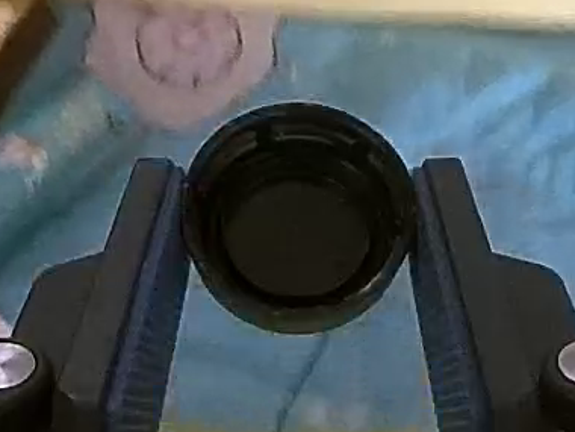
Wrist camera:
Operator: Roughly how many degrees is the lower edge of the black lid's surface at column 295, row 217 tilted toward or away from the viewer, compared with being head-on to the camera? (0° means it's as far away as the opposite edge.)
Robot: 3 degrees away
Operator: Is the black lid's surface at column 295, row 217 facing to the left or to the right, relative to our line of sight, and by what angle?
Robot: 8 degrees left
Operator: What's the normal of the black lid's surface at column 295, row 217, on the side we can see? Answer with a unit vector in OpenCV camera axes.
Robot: x=-0.14, y=0.05, z=-0.99
